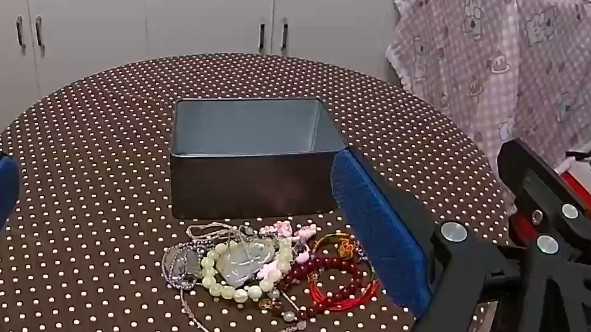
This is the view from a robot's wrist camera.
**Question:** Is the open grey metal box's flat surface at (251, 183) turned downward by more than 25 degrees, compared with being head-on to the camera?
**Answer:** yes

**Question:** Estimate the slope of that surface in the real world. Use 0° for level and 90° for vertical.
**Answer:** 90 degrees

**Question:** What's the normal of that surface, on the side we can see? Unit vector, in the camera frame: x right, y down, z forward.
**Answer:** [0.21, 0.61, -0.77]

